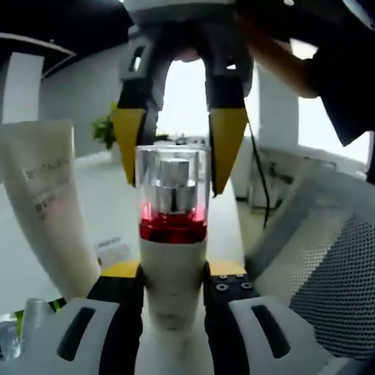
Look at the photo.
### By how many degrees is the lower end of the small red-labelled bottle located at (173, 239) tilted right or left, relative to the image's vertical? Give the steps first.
Ends: lower (172, 332); upper (173, 145)
Result: 0°

